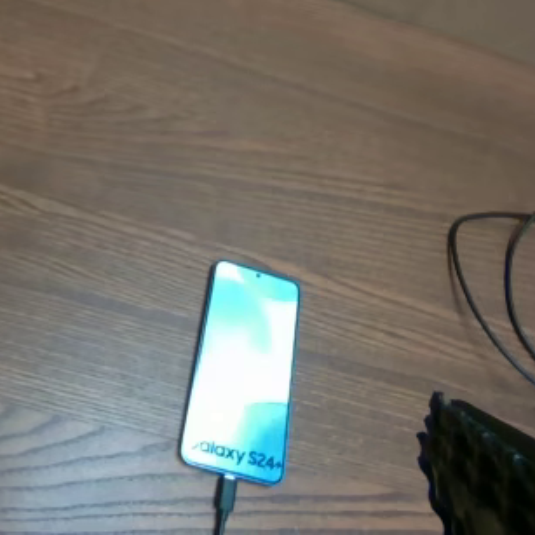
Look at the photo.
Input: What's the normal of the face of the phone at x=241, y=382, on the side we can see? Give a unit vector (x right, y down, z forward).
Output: (0.39, -0.40, -0.83)
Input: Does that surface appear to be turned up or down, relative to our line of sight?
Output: up
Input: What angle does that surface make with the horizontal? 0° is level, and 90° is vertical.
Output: 1°
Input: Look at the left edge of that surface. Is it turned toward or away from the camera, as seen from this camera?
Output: toward
